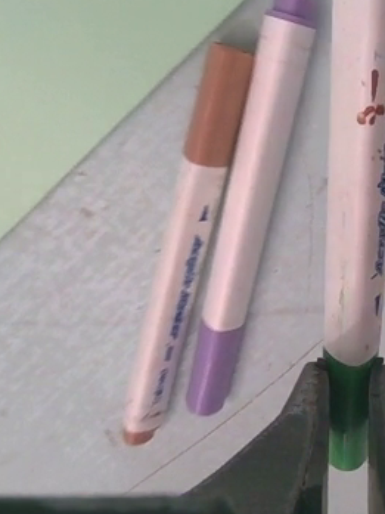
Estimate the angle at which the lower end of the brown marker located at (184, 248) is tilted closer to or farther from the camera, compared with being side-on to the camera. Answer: 22 degrees farther.
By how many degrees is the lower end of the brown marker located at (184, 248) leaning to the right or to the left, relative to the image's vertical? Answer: 14 degrees left.
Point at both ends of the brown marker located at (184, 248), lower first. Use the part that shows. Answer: (137, 445) and (233, 48)
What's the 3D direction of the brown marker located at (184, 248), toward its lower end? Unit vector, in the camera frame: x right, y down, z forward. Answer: (-0.23, 0.91, 0.35)
